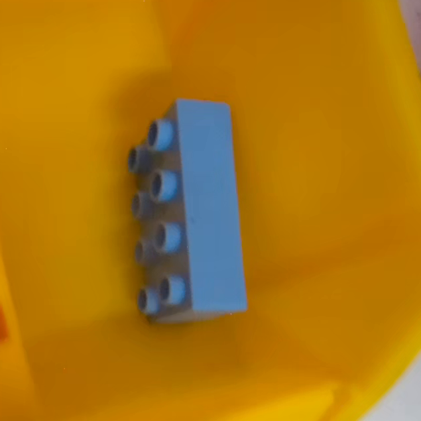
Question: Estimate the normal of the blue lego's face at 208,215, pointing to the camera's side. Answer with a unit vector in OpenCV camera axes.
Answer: (0.51, -0.30, -0.80)

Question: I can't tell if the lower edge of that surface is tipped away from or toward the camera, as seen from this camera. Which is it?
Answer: Toward the camera.

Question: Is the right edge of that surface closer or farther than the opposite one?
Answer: Farther.

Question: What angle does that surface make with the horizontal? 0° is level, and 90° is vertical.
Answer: 2 degrees.

